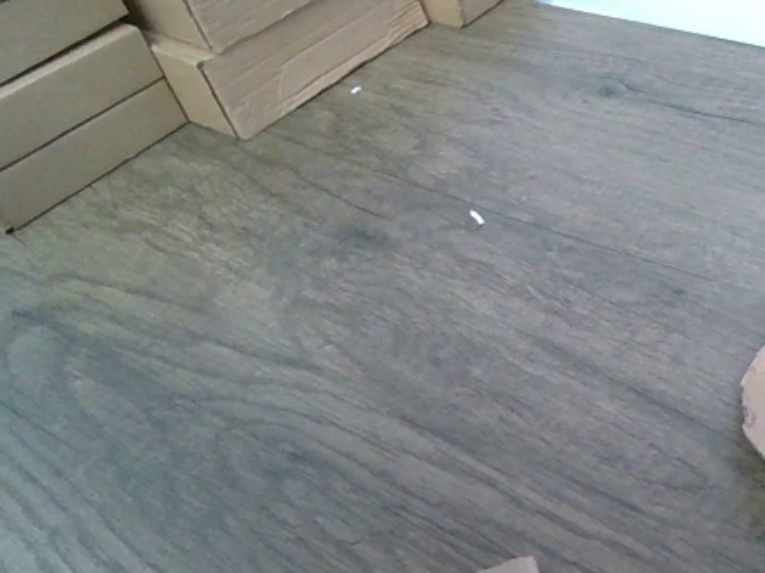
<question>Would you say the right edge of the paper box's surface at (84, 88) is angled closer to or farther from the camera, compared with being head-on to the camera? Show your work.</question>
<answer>Normal (right, down, forward): x=0.69, y=0.35, z=-0.63
Result: Farther</answer>
